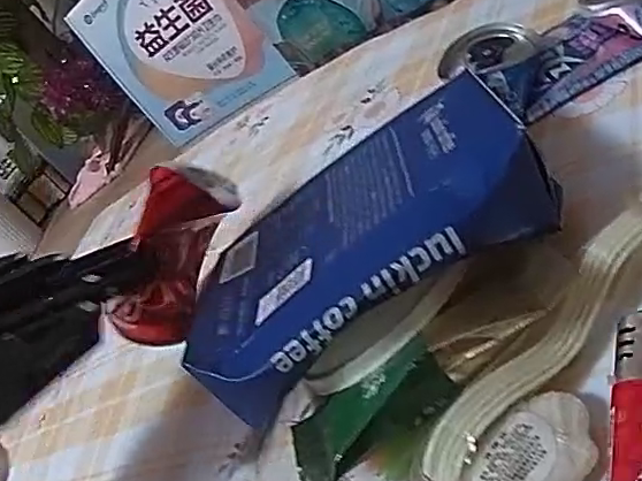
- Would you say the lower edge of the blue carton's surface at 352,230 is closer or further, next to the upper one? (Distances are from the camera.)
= Closer.
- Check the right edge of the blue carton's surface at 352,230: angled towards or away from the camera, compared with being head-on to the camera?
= Towards the camera.
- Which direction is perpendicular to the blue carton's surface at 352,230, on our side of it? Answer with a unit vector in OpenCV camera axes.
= x=-0.65, y=-0.68, z=-0.34
